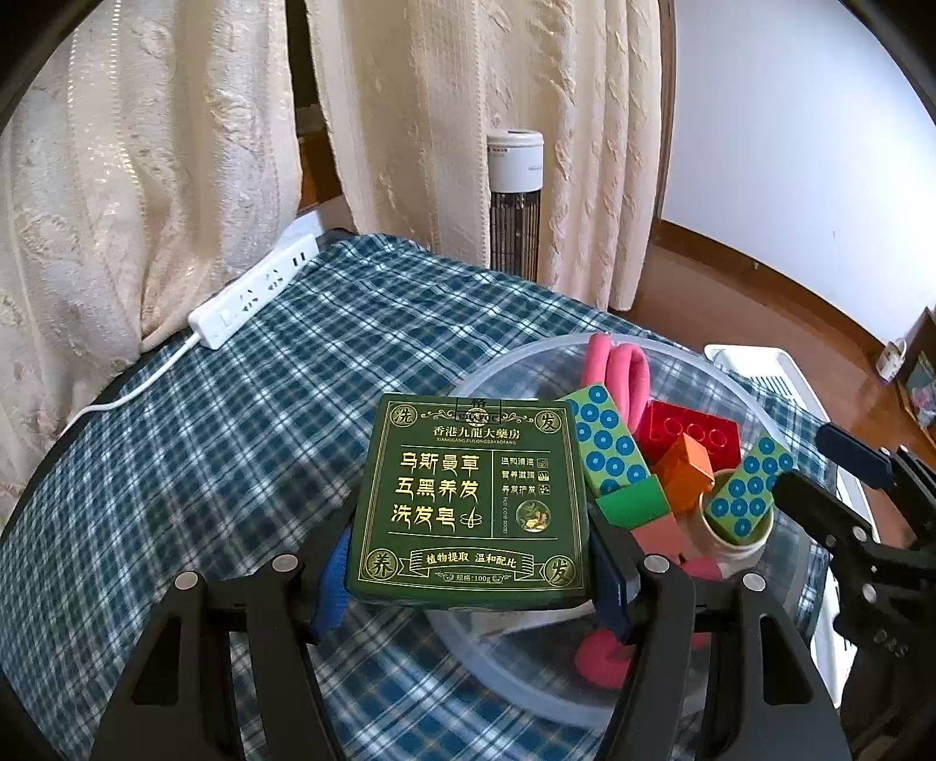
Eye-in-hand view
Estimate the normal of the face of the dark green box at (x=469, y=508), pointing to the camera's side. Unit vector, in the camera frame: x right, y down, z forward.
[0.02, -0.63, -0.78]
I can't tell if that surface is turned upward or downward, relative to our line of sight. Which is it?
up
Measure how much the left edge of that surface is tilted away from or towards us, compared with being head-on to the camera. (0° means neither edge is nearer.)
1 degree towards
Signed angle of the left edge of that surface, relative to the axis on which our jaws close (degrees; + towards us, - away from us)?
0
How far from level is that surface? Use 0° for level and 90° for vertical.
7 degrees
